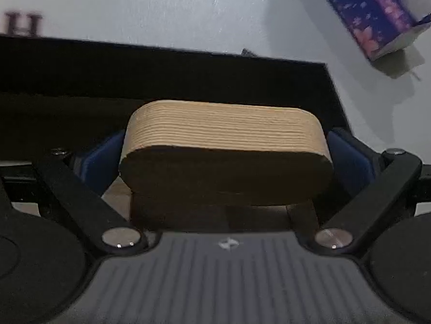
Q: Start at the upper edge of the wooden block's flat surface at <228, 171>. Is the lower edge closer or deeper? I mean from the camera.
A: Deeper.
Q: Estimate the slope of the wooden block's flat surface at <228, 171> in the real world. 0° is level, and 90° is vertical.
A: 76 degrees.
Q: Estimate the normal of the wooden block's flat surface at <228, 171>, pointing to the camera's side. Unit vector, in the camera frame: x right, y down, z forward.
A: [0.04, 0.82, -0.58]
